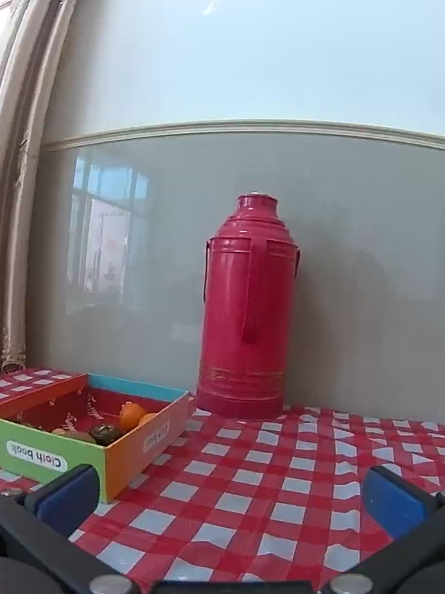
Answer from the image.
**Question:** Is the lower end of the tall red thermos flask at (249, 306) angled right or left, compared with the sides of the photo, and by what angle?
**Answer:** left by 5°

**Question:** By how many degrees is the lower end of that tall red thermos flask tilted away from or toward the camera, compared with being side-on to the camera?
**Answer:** away from the camera by 2°

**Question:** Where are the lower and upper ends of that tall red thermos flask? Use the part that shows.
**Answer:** (239, 418) and (259, 193)

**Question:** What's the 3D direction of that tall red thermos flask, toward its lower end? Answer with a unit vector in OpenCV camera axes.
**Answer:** x=-0.08, y=1.00, z=0.02

